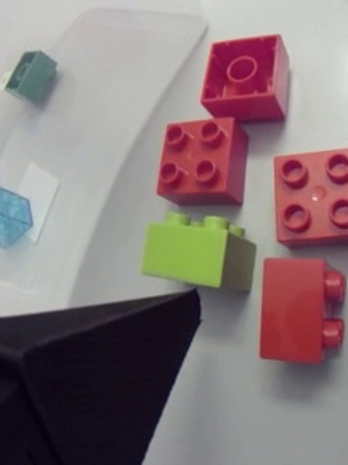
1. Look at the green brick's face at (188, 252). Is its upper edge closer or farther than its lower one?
farther
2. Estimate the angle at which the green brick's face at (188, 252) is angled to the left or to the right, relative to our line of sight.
left by 27°
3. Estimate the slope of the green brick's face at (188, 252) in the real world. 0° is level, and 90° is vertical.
2°
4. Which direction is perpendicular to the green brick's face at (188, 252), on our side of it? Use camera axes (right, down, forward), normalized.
x=-0.48, y=-0.19, z=-0.86
